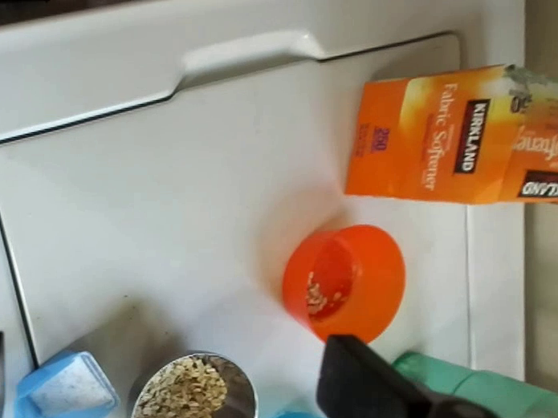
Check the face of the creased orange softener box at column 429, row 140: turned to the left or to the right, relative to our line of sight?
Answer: left
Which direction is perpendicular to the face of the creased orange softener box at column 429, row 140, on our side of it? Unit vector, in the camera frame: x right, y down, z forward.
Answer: x=-0.75, y=-0.02, z=-0.66
